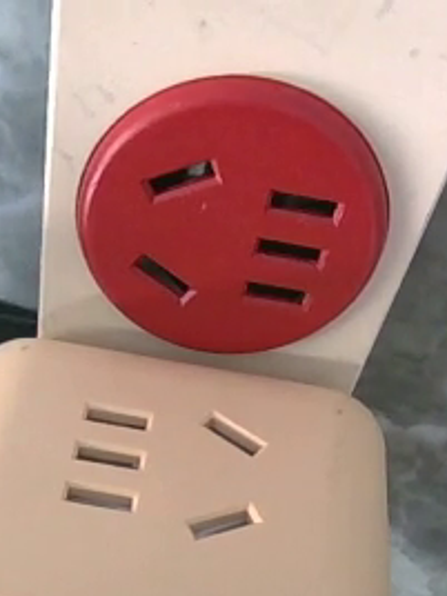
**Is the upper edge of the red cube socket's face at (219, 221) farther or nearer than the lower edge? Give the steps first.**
Normal (right, down, forward): x=-0.05, y=0.62, z=-0.78
Result: Nearer.

